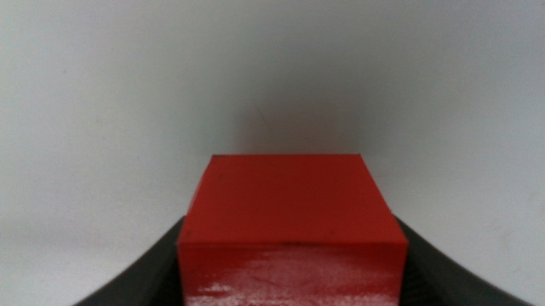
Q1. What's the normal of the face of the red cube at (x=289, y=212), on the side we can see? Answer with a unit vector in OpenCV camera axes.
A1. (0.04, -0.91, -0.41)

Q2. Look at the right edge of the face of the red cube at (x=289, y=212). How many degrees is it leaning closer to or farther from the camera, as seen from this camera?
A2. Farther by 6°

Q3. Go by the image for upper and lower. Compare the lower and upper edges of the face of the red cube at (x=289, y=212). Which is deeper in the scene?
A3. Upper

